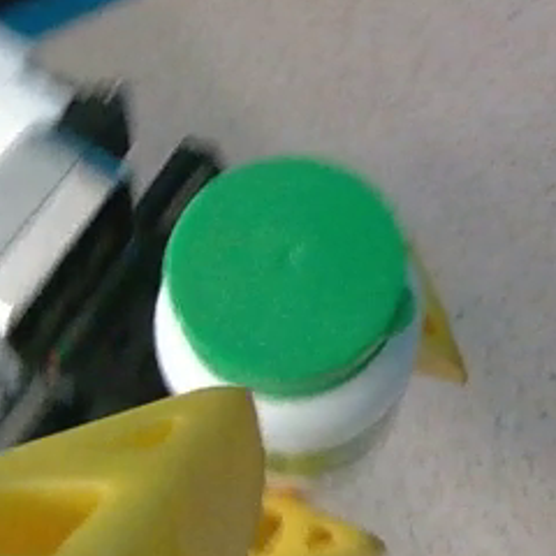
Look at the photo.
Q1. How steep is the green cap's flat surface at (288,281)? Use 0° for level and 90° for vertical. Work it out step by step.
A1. Normal (right, down, forward): (-0.09, -0.27, -0.96)
Up: (-0.31, -0.52, -0.79)
Result: 22°.

